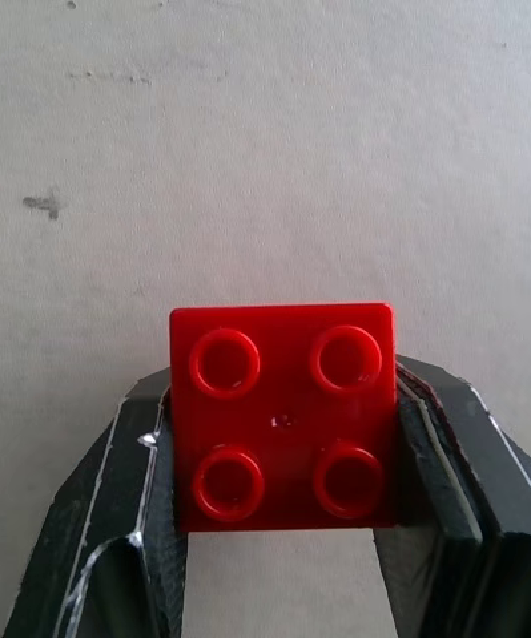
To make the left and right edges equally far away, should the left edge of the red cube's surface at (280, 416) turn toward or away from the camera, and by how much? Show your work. Normal (right, down, forward): (0.04, -0.06, -1.00)
Result: turn it away from the camera by 4°
